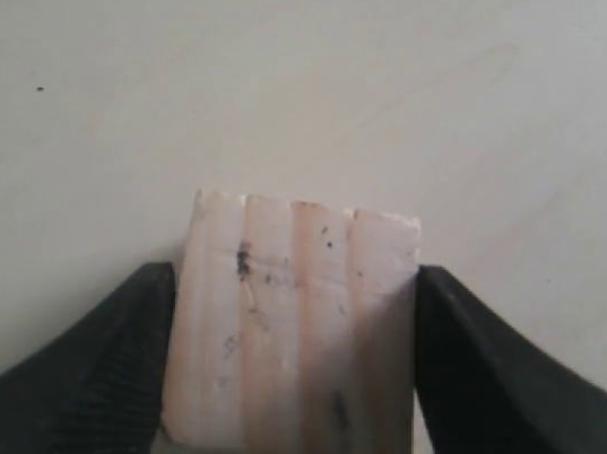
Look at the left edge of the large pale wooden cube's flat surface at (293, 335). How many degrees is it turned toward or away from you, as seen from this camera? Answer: toward by 1 deg
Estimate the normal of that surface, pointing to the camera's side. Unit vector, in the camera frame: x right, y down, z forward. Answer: [0.04, -0.16, -0.99]
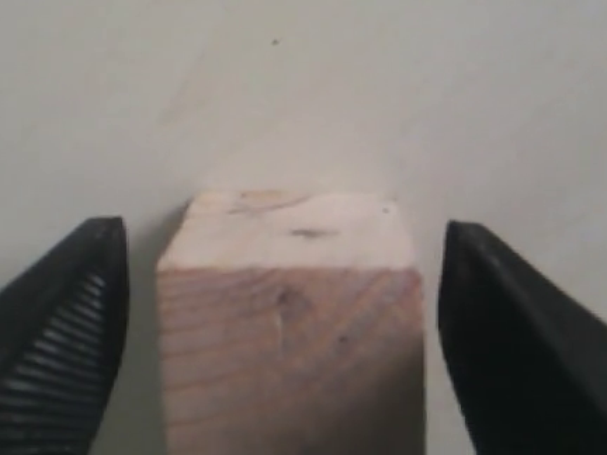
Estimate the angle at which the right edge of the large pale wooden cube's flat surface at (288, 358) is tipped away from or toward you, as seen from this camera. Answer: toward by 2 deg
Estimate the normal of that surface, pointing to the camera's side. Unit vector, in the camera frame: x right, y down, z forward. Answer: [-0.02, 0.29, -0.96]
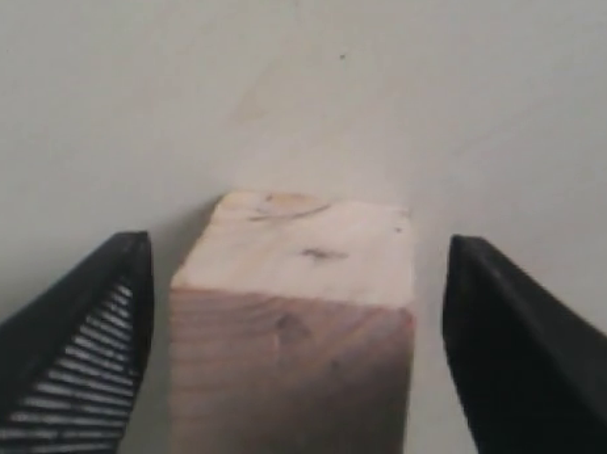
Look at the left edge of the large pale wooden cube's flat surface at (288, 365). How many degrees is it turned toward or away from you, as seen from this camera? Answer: away by 9 deg
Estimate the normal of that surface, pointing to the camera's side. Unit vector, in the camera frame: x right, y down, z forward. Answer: [-0.11, 0.38, -0.92]
